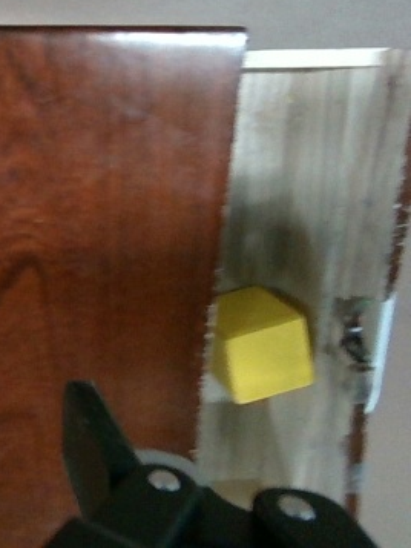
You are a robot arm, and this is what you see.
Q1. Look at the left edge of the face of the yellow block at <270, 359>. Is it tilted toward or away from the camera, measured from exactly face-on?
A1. toward

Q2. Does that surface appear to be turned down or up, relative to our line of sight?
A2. down

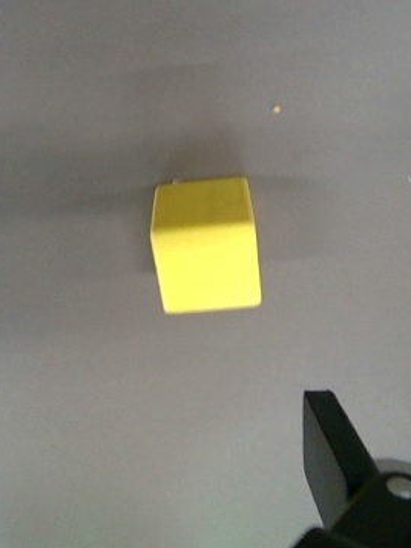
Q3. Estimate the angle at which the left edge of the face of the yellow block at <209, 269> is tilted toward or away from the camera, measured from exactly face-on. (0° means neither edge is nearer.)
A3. 3° away

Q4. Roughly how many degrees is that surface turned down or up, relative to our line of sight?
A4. 34° down

